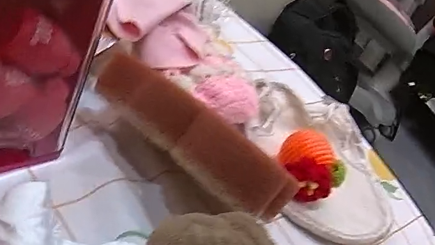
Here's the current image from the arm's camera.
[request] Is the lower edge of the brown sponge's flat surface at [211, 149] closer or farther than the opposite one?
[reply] closer
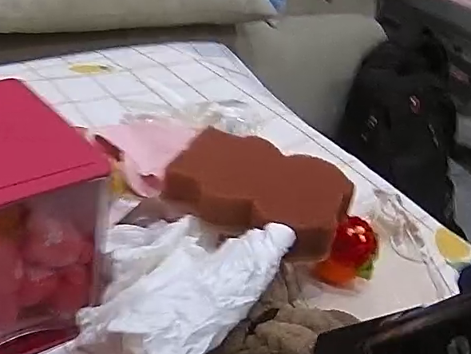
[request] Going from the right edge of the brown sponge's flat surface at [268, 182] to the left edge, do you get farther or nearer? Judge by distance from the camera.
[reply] nearer
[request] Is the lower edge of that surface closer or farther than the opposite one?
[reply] closer
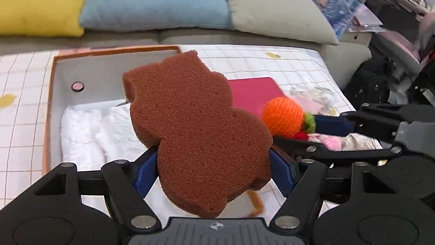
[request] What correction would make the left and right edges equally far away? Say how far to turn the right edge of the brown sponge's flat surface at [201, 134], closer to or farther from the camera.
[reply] turn it 7 degrees closer to the camera
